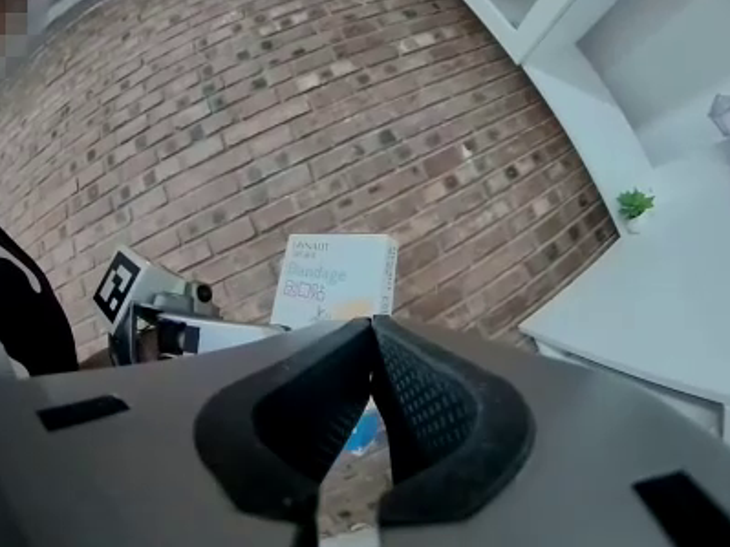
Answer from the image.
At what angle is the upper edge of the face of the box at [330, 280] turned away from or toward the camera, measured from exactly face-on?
7 degrees away.
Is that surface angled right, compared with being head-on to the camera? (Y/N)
N
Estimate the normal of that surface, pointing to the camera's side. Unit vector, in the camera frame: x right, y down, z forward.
[-0.39, -0.13, -0.91]
